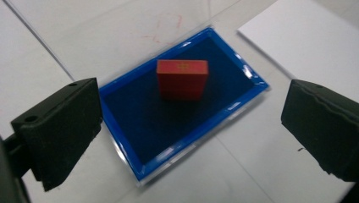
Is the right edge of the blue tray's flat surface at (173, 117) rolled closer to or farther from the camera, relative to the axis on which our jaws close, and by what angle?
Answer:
1° farther
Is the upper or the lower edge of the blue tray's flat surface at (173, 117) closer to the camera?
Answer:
lower
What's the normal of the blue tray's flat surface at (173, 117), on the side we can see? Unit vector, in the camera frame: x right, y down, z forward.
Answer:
[0.01, -0.39, -0.92]
